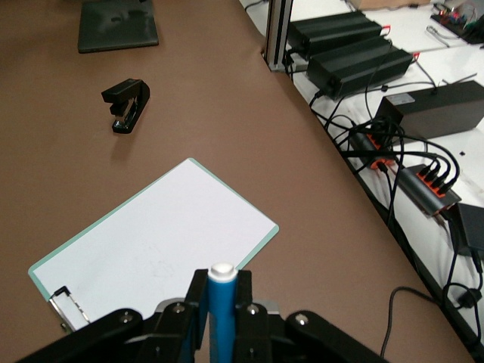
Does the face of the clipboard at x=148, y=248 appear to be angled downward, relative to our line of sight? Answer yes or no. No.
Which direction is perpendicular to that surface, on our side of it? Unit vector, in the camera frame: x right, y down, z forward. (0.03, -0.62, -0.78)
